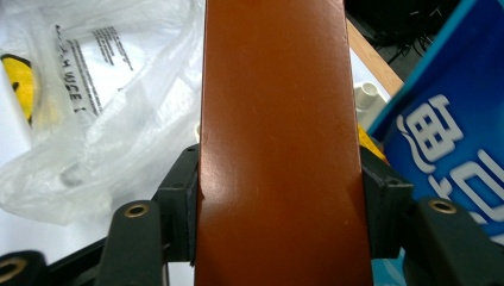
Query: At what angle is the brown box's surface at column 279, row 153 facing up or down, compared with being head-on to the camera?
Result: up by 9 degrees
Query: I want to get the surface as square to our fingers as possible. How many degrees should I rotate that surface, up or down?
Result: turn it down by 29 degrees
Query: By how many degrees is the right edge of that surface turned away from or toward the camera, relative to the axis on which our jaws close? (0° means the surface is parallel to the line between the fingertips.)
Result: away from the camera by 1 degree
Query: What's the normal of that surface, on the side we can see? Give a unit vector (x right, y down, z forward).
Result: [0.02, -0.19, -0.98]
